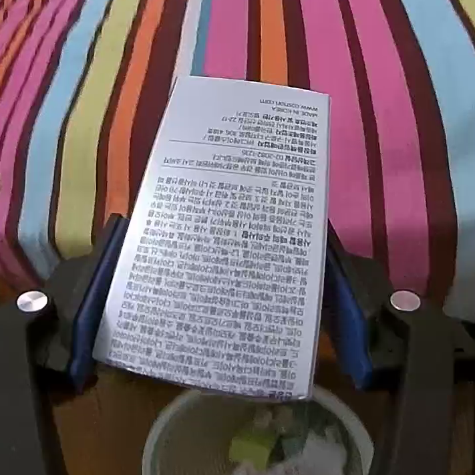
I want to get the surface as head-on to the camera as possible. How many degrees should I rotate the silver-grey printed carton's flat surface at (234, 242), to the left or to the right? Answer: turn it 2° to the left
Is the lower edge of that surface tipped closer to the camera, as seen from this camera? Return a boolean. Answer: true
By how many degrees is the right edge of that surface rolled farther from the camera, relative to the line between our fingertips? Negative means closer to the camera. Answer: 0
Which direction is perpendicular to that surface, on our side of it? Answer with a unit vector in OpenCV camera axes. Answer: x=0.03, y=-0.39, z=-0.92
